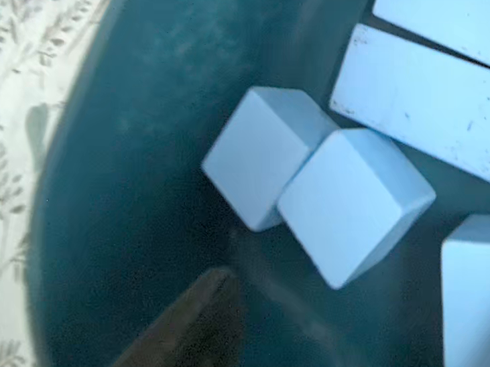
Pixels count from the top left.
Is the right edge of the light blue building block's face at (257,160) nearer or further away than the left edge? nearer
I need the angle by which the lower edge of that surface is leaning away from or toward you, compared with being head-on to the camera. away from me by 4 deg
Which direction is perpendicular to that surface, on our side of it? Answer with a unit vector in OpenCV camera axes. (-0.71, 0.08, -0.70)
